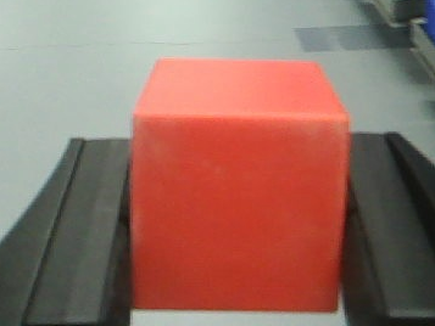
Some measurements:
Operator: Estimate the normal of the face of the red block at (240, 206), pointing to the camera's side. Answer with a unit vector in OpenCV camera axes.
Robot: [0.01, 0.55, -0.84]
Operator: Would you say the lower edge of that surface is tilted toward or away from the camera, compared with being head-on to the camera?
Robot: away from the camera
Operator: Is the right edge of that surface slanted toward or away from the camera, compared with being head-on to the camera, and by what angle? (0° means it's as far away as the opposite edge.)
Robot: away from the camera by 3 deg
